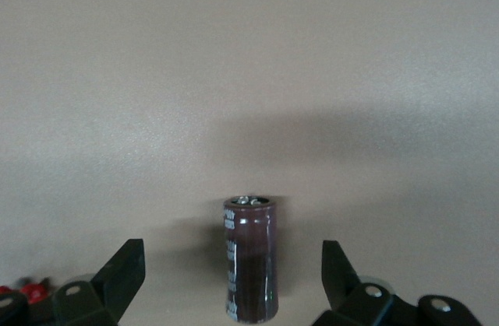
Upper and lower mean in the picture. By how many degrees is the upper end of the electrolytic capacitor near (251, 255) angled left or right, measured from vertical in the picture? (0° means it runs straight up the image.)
left by 2°

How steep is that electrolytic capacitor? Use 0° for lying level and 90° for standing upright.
1°

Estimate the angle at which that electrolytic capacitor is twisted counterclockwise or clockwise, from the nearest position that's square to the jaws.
counterclockwise by 1°

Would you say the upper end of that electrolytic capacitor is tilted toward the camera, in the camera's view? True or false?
true

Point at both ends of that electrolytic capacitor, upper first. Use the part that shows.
(248, 196) and (254, 322)

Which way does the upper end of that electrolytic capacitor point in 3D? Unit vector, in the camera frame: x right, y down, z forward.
[-0.04, -0.99, -0.11]

